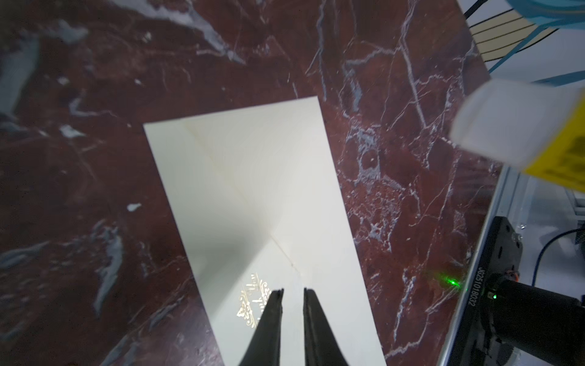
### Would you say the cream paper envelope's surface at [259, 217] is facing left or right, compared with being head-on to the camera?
right

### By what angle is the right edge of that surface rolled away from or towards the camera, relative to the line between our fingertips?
away by 26 degrees

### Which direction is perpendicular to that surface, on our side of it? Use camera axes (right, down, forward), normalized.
(0.45, -0.04, -0.89)

